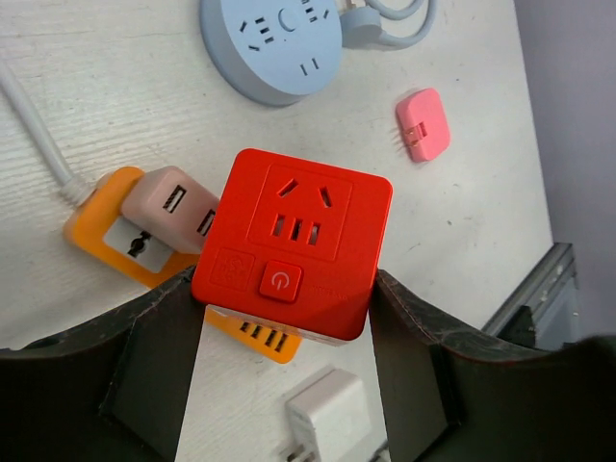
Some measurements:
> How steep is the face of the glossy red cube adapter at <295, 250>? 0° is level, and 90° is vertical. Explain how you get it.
Normal (right, down, forward): (0.00, -0.31, -0.95)
Up: (0.62, 0.01, -0.78)
Result: 42°
